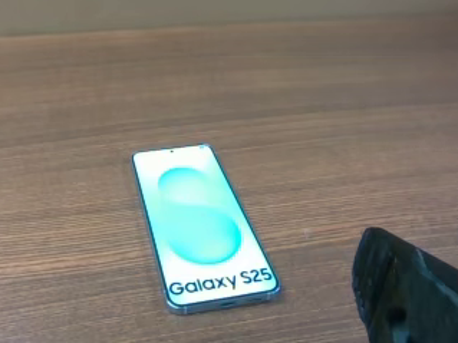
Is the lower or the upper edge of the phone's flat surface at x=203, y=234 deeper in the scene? The upper edge
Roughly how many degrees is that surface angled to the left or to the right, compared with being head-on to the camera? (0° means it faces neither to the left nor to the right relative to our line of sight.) 7 degrees to the right
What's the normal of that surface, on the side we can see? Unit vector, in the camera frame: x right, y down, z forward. (0.11, -0.76, -0.63)
